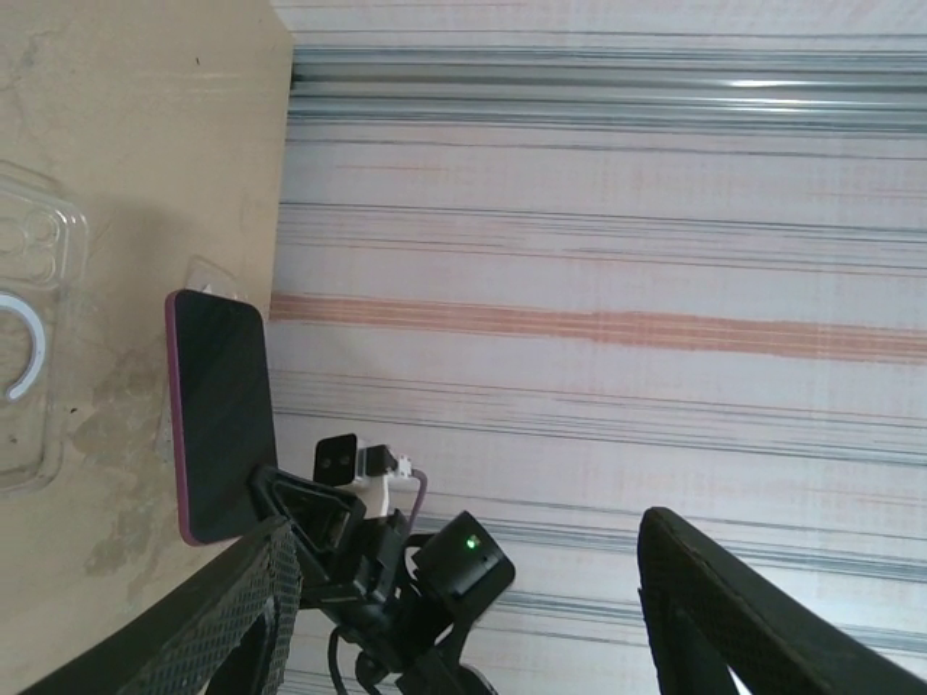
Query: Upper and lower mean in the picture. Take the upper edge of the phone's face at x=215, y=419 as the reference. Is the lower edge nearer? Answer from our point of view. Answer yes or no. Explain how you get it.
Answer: Normal (right, down, forward): (0.92, -0.24, -0.33)
Result: yes
